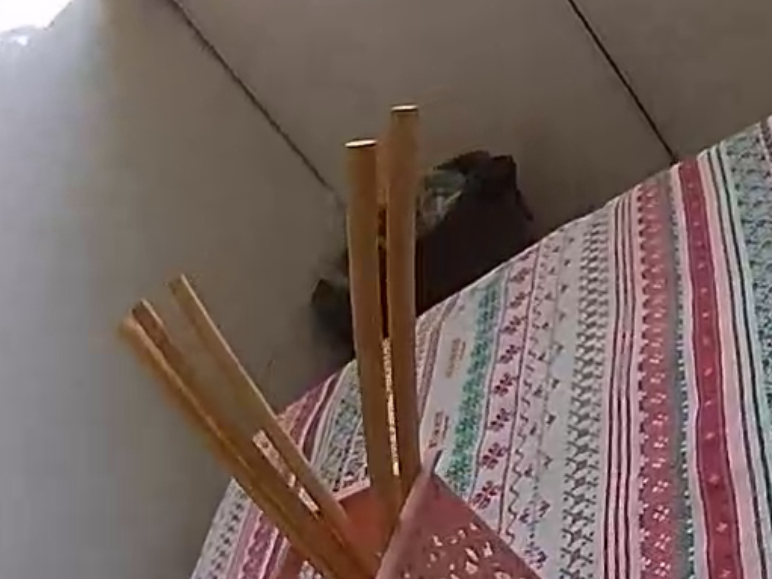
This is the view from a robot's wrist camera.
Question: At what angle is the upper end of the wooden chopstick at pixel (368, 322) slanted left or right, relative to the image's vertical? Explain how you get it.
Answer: Ends: upper (360, 139); lower (386, 506)
Result: Left by 4 deg

